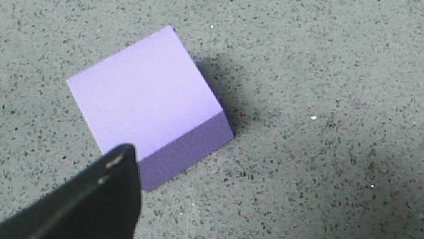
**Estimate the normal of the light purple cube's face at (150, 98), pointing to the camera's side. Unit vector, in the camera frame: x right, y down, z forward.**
(-0.13, -0.26, -0.96)

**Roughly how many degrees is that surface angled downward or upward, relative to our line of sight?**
18° up

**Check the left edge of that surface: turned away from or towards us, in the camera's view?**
away

